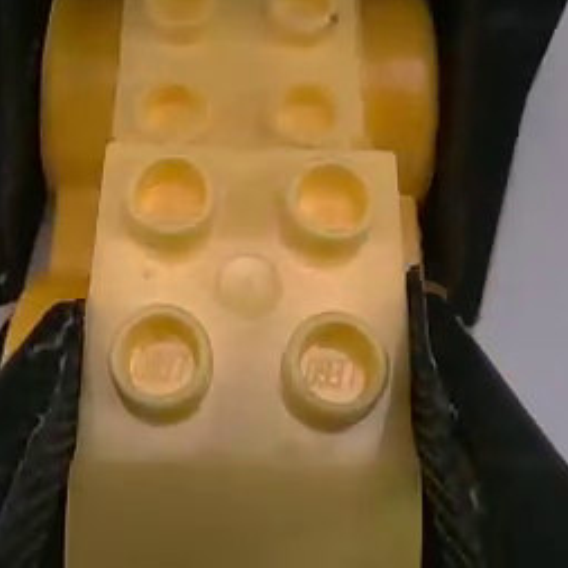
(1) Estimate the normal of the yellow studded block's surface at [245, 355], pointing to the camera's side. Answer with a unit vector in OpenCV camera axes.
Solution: (0.04, -0.25, -0.97)
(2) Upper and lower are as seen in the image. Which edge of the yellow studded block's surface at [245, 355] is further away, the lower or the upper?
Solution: the upper edge
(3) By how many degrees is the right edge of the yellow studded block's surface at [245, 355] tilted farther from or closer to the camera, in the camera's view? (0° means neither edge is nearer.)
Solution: 0°
